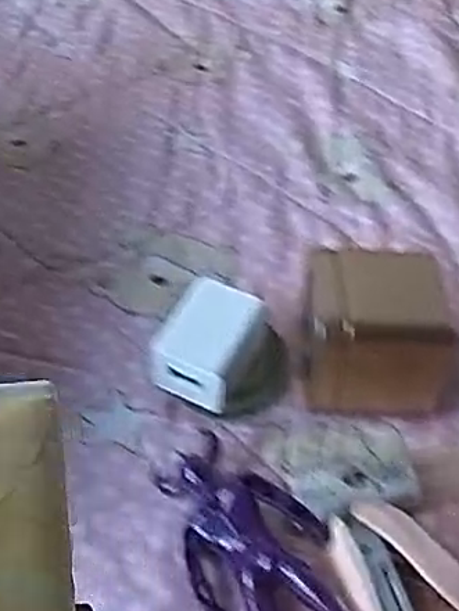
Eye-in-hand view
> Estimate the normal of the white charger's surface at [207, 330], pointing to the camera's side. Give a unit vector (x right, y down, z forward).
x=-0.02, y=-0.68, z=-0.74
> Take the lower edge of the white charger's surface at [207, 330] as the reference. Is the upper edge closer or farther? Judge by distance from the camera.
Farther
